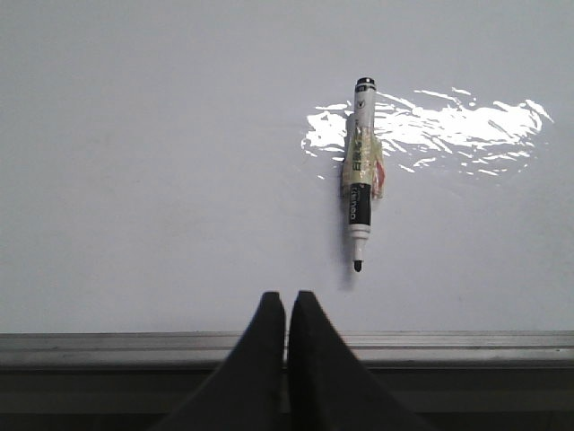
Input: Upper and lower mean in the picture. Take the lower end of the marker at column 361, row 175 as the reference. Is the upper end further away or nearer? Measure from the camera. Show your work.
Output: Ends: upper column 366, row 77; lower column 357, row 271
Axis, lower to upper (right, down, forward): [0.09, -0.97, 0.23]
Result: Further away.
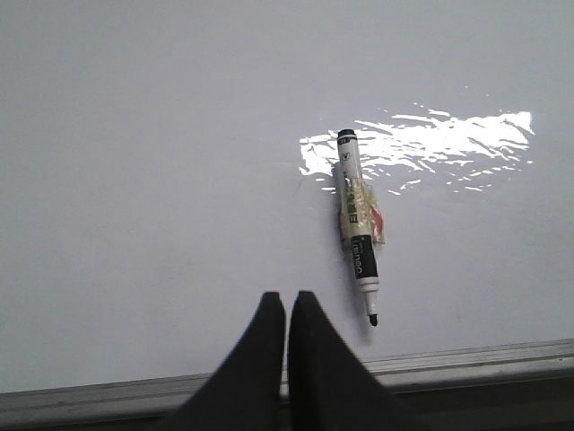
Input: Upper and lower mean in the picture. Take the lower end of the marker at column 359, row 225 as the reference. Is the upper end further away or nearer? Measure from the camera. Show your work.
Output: Ends: upper column 344, row 129; lower column 375, row 325
Axis, lower to upper (right, down, forward): [-0.10, -0.96, 0.25]
Result: Further away.
